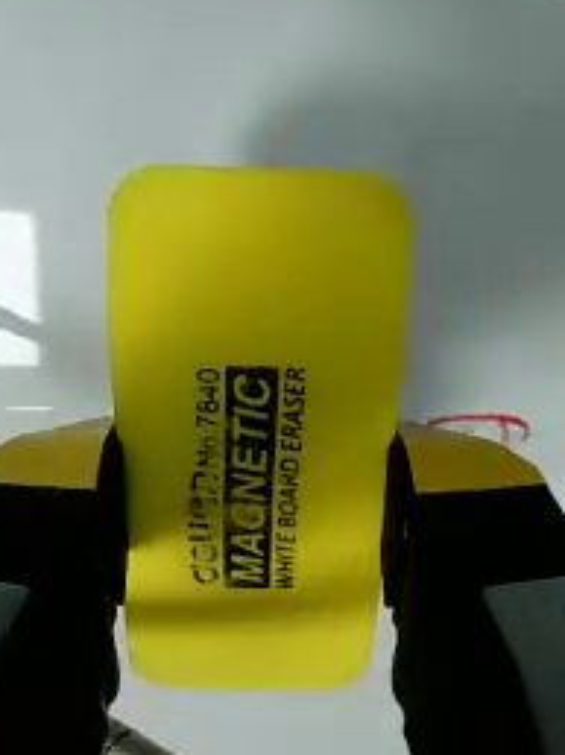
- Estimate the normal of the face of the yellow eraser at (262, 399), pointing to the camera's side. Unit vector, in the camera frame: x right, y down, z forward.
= x=0.10, y=0.27, z=-0.96
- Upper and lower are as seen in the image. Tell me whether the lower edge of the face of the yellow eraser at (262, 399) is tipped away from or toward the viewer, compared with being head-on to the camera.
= Away.
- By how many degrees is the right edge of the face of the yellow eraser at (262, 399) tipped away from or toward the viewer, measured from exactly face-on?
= 4 degrees away.
